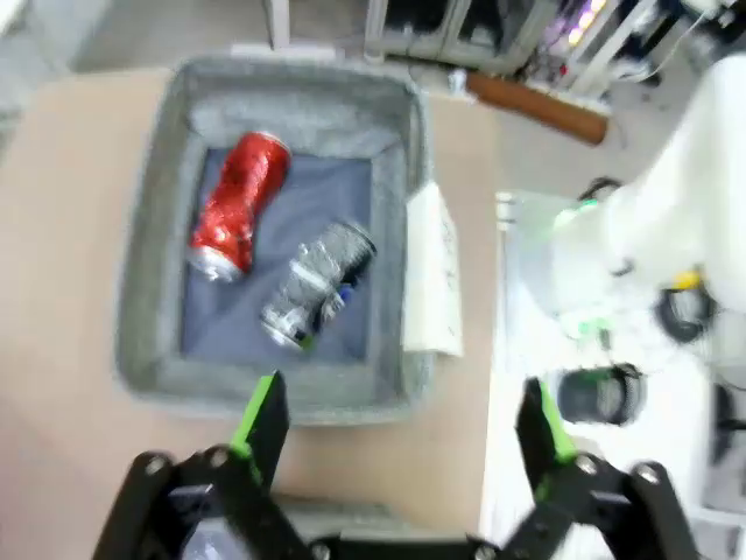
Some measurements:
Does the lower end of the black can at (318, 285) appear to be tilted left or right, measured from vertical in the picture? left
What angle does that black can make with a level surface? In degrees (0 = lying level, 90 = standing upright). 11°
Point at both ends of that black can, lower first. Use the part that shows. (277, 342) and (361, 228)
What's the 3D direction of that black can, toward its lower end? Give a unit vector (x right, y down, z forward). [-0.59, 0.80, -0.12]
